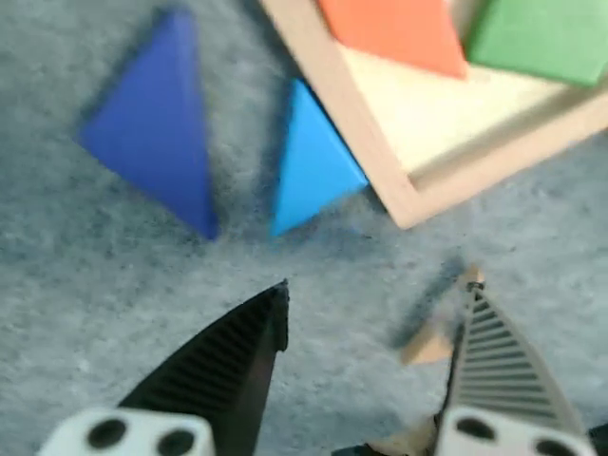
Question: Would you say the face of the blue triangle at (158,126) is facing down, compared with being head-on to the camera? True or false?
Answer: True

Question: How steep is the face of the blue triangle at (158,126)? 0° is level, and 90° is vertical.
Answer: 0°

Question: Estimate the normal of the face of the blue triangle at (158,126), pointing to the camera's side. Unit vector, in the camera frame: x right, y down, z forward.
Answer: (-0.02, 0.52, -0.86)

